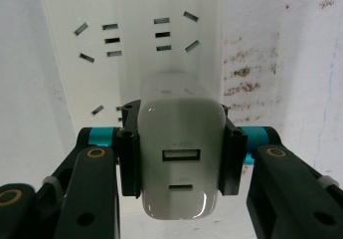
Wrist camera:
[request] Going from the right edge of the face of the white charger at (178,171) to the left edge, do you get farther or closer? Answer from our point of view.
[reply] closer
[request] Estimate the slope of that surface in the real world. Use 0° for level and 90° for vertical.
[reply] 5 degrees
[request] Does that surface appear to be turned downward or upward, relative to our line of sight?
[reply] down
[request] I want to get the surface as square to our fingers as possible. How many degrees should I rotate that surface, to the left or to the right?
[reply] 0 degrees
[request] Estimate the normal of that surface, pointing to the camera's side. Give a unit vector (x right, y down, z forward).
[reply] x=0.10, y=0.28, z=-0.95
